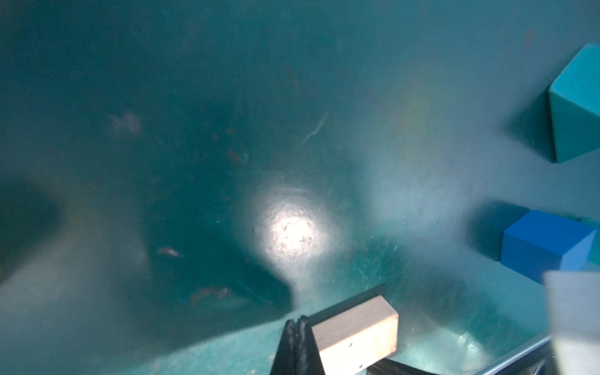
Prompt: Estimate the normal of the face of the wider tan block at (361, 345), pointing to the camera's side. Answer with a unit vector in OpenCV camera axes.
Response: (0.34, 0.23, -0.91)

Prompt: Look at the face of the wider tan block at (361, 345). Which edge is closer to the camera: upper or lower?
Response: Upper.

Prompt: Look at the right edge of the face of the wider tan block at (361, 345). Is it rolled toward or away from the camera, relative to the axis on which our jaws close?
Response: Away.

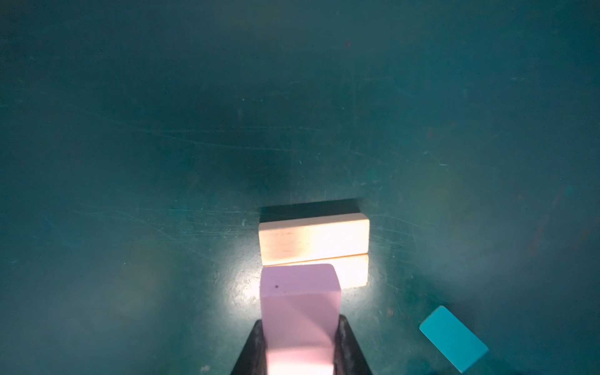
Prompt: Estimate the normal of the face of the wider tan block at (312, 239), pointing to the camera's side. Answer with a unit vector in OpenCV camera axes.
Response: (0.11, 0.17, -0.98)

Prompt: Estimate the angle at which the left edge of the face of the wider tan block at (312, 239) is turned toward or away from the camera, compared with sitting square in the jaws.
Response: 5° toward.

